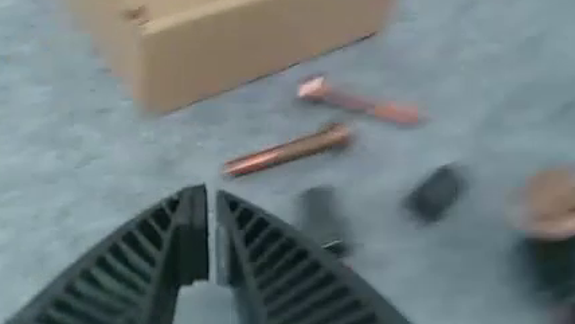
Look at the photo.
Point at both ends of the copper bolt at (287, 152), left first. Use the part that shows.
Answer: (223, 172) and (351, 131)
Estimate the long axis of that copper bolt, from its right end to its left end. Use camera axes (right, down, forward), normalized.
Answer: x=-0.89, y=0.29, z=-0.34
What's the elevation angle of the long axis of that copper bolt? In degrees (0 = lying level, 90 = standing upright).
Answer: 4 degrees
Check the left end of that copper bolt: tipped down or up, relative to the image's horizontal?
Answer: down
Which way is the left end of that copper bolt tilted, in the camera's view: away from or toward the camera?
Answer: toward
